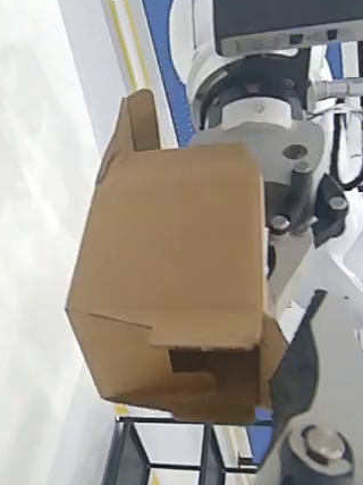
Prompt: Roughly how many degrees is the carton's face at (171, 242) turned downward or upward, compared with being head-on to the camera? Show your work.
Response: Normal (right, down, forward): (-0.08, -0.72, -0.69)
Result: 46 deg up

